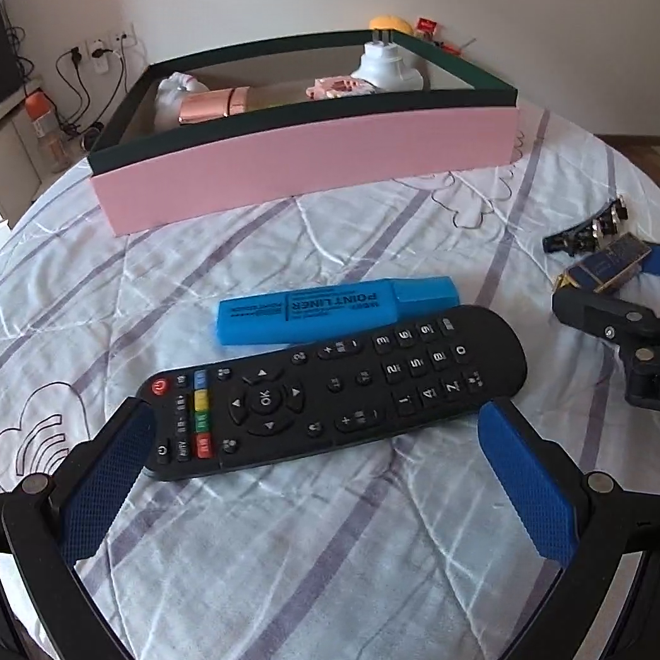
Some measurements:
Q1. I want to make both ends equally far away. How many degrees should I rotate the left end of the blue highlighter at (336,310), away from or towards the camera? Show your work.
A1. Ends: left (214,329); right (458,290)
Axis, right to left (right, down, forward): [-0.99, 0.16, 0.00]
Result: turn it 2 degrees away from the camera

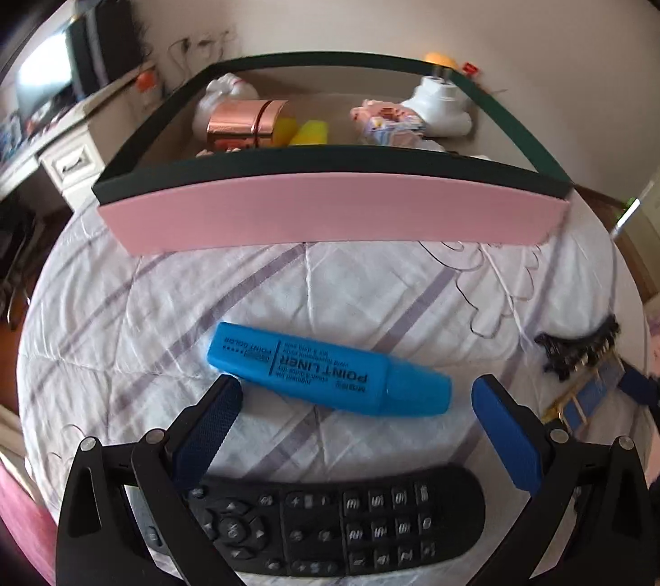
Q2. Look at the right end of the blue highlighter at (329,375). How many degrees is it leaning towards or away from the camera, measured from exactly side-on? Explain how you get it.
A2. Ends: right (451,398); left (210,341)
Axis, left to right (right, down, forward): [0.97, 0.21, -0.13]
Result: 4 degrees towards

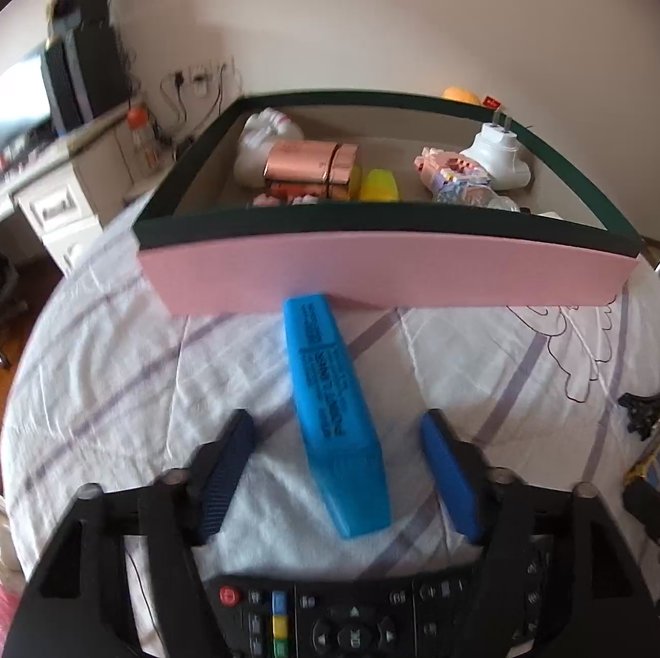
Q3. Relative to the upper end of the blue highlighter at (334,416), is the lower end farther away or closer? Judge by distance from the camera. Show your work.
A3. Ends: lower (368,533); upper (302,296)
Axis, upper to lower (right, down, forward): [0.24, 0.79, -0.56]
Result: closer

